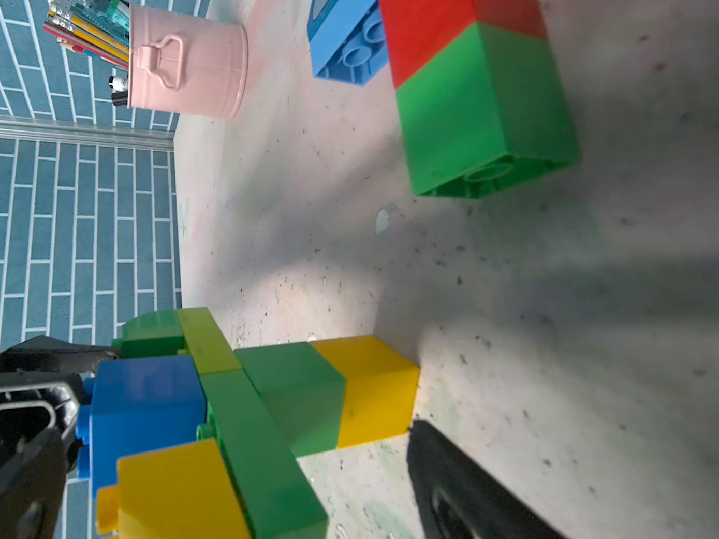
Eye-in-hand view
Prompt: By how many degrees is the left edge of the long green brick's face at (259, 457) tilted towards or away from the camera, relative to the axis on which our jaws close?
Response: 2° towards

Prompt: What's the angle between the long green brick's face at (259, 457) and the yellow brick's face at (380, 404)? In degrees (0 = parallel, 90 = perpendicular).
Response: 88°

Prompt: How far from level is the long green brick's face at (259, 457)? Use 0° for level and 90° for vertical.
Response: 88°

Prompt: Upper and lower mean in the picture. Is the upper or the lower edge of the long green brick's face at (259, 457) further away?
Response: upper

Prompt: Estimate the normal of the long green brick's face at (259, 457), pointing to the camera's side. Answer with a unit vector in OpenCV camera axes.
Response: (0.12, -0.96, -0.25)

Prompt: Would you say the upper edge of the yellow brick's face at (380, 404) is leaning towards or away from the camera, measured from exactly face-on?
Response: towards

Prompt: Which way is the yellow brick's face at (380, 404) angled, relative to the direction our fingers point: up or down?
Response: up

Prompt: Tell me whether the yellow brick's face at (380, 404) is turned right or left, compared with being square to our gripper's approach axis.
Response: right

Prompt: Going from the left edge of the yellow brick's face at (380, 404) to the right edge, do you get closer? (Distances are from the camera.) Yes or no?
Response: no

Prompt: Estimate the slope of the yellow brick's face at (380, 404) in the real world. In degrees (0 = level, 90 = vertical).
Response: 89°

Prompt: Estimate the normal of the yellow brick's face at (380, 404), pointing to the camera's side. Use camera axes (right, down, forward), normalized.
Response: (0.58, 0.30, -0.76)

